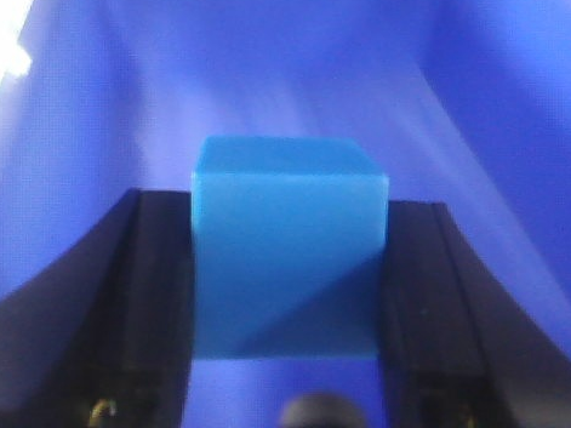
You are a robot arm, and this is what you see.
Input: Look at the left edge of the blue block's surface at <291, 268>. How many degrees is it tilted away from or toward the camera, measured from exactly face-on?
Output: toward by 3°
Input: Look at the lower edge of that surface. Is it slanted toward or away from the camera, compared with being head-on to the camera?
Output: away
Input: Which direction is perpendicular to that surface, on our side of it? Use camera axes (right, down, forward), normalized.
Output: (0.04, 0.46, -0.89)
